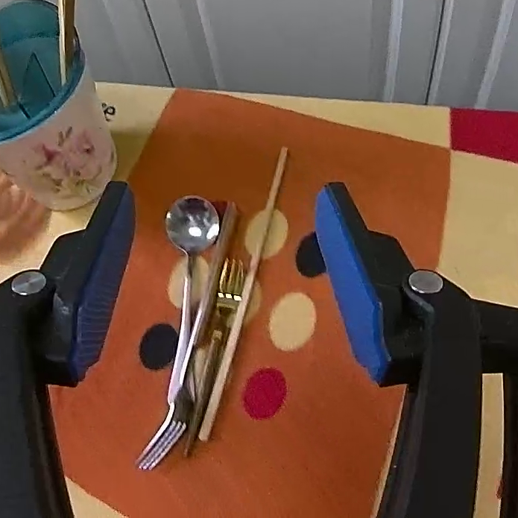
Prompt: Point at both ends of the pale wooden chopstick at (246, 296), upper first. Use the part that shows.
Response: (284, 147) and (201, 440)

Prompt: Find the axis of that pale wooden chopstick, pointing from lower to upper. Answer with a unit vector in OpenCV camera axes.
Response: (0.23, -0.90, 0.37)

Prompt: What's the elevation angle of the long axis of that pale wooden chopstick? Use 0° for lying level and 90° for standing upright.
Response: 1 deg

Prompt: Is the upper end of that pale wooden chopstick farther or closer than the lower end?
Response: Farther

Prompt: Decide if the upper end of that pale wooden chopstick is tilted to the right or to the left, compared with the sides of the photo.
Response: Right

